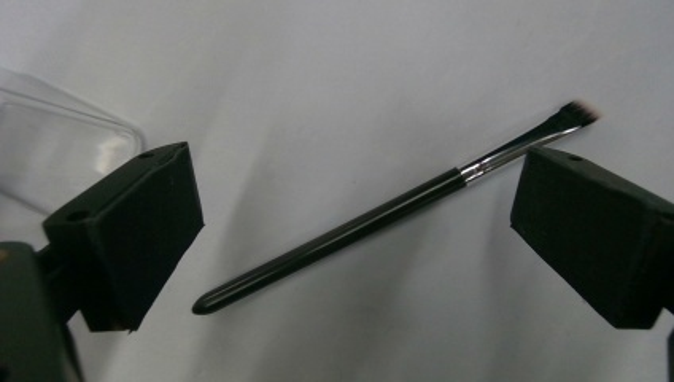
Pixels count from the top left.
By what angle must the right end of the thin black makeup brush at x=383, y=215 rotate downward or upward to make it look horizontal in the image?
Turn it 26 degrees downward.
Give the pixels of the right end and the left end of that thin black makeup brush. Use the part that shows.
x=594, y=110 and x=192, y=310
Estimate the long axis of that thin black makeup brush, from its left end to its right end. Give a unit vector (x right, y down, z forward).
[0.89, -0.45, -0.04]
